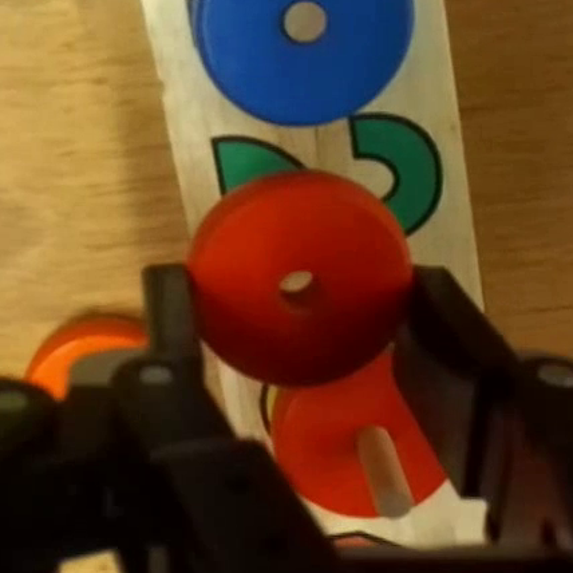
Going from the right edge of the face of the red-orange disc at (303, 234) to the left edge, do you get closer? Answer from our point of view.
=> Yes.
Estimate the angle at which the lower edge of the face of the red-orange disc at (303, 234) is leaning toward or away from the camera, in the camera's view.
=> Away from the camera by 8°.
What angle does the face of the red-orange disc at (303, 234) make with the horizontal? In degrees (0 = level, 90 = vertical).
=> 10°.
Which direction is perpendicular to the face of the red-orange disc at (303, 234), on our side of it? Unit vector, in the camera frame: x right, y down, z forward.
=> [0.12, 0.19, -0.97]
